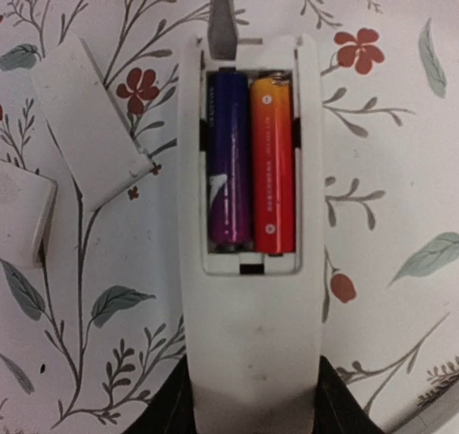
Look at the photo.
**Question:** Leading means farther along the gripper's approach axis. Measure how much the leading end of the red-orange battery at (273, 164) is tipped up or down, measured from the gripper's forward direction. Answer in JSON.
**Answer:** {"direction": "up", "degrees": 68}

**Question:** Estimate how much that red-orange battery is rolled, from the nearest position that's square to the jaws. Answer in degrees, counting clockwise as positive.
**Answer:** -1

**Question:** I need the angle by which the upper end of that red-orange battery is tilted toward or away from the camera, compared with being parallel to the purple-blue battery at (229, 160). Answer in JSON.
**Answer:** {"direction": "toward", "degrees": 1}

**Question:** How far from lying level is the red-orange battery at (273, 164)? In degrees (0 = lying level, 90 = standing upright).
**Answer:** 0°

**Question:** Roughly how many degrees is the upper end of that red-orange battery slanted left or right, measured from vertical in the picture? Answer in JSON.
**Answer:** {"direction": "left", "degrees": 2}

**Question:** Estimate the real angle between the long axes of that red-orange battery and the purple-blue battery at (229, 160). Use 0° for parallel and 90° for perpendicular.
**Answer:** 2°

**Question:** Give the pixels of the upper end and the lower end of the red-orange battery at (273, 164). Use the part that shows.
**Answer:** (269, 74) and (274, 253)

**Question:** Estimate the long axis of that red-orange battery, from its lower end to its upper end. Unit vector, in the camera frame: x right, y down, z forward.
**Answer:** [-0.03, -1.00, -0.07]

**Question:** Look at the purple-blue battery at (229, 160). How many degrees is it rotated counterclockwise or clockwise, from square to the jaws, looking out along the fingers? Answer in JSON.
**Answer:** {"direction": "none", "degrees": 0}

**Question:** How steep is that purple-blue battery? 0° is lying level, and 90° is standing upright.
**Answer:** 1°

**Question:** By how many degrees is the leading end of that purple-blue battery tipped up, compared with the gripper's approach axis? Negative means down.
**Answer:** 67

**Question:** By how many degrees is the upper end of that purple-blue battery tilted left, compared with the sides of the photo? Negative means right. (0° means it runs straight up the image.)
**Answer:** 0

